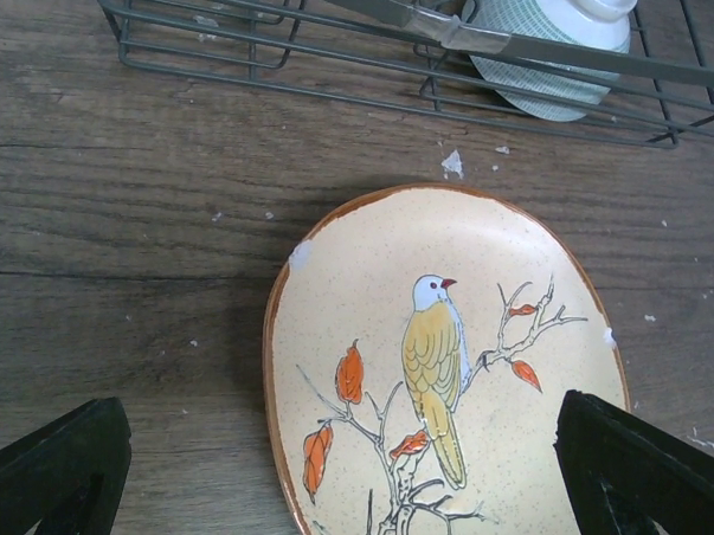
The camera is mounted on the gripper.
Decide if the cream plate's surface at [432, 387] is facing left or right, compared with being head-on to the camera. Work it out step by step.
Normal (right, down, forward): (0.35, -0.23, -0.91)
Result: right
